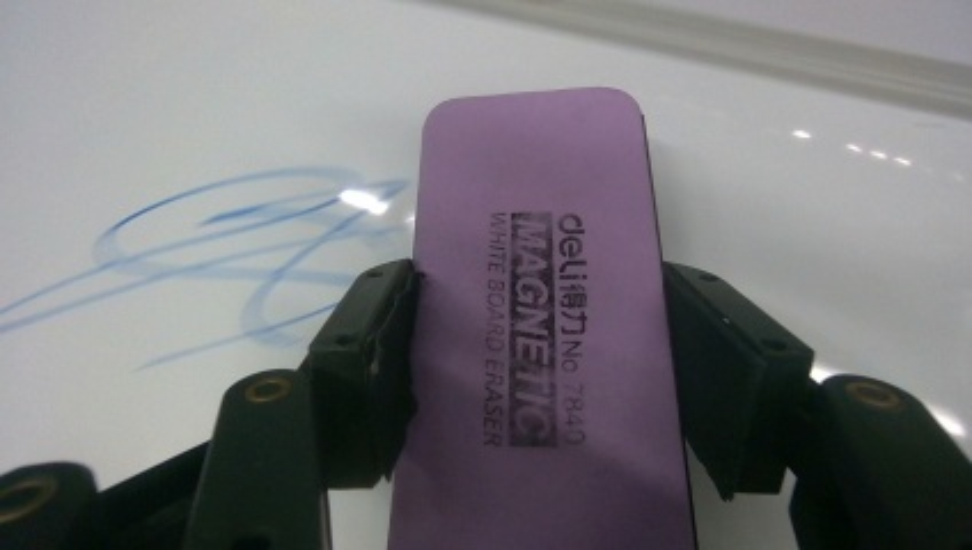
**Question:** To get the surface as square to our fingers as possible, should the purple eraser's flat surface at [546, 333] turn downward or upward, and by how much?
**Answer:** Turn it 37° downward.

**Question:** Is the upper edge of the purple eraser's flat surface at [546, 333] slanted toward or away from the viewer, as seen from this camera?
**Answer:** Away from the viewer.

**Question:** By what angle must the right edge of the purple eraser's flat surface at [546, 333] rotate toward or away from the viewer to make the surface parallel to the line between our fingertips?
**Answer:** Turn it 7° away from the viewer.

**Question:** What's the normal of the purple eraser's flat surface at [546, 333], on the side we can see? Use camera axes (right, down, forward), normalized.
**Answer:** (-0.11, -0.32, -0.94)

